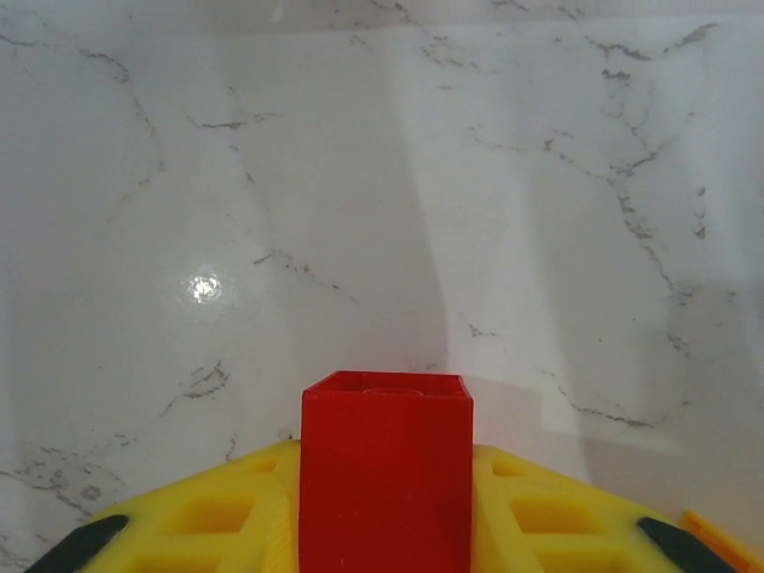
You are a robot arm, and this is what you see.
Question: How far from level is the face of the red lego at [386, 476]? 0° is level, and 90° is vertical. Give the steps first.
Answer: Normal (right, down, forward): x=-0.09, y=-0.08, z=-0.99
Up: x=-0.11, y=-0.08, z=-0.99
Result: 2°

